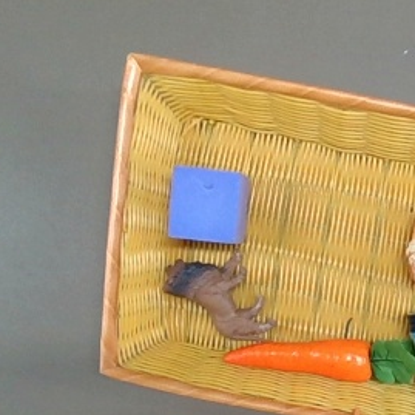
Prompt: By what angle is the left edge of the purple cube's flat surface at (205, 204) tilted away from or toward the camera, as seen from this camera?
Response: 14° away

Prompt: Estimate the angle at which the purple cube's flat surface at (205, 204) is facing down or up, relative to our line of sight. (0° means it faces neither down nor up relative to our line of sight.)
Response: 3° up

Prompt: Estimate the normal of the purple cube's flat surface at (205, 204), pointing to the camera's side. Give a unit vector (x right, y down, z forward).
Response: [-0.25, -0.05, -0.97]

